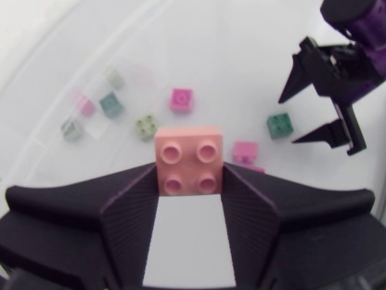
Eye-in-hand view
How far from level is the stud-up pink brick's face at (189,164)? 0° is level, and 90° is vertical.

30 deg.

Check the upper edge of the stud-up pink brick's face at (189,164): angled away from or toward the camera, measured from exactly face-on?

Toward the camera.

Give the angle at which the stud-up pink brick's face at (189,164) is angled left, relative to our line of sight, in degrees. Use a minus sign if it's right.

2

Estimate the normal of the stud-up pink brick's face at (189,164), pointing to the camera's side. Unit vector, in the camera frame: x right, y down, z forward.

(-0.01, 0.24, -0.97)

